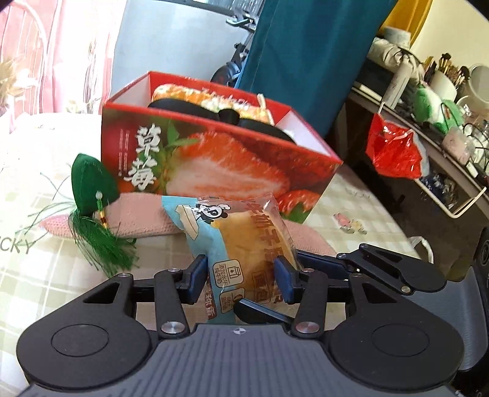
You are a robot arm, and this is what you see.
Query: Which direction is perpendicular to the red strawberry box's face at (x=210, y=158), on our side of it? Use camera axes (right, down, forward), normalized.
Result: (0.13, 0.64, -0.76)
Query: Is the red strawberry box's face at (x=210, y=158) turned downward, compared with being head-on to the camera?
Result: Yes.
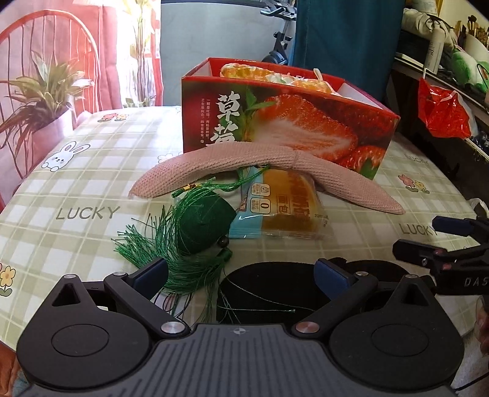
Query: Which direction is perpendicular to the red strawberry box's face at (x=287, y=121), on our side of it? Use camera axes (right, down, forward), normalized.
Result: (-0.01, 0.66, -0.75)
